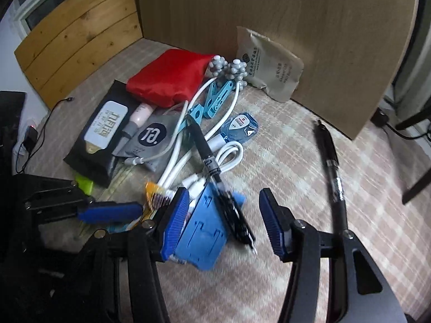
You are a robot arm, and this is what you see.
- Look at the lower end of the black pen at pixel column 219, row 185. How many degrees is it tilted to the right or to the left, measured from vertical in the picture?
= 24° to the right
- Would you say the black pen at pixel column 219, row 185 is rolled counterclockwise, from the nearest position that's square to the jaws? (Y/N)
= Y
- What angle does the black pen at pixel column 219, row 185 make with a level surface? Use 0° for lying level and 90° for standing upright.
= 8°
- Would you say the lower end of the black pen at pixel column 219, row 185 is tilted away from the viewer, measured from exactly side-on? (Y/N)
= N
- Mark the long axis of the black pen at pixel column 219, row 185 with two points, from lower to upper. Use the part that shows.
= column 252, row 255 and column 189, row 114
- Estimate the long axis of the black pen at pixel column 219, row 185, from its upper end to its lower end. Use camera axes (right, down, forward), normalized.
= [0.39, 0.87, -0.32]
